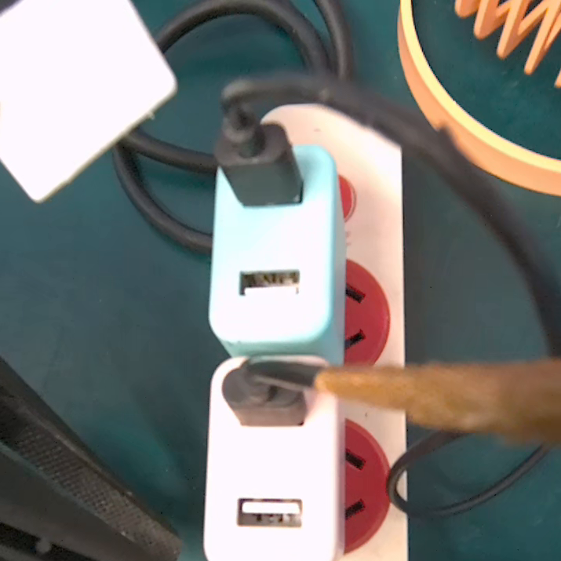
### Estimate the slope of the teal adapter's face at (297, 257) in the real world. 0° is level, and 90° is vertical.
4°

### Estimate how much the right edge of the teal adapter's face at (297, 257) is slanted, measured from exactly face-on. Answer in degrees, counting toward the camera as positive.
3

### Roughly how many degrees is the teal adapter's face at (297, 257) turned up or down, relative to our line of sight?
up by 25°

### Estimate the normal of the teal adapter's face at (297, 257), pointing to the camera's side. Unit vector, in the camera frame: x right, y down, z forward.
(-0.08, -0.39, -0.92)

